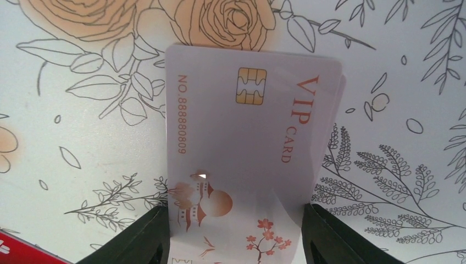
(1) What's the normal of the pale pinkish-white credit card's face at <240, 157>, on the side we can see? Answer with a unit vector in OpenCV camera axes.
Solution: x=0.00, y=0.38, z=-0.93
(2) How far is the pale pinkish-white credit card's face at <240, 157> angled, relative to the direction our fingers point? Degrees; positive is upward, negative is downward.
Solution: 3
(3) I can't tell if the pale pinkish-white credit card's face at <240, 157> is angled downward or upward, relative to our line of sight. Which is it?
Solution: down
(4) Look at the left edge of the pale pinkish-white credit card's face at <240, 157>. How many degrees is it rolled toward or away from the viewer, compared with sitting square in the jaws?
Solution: toward by 2 degrees
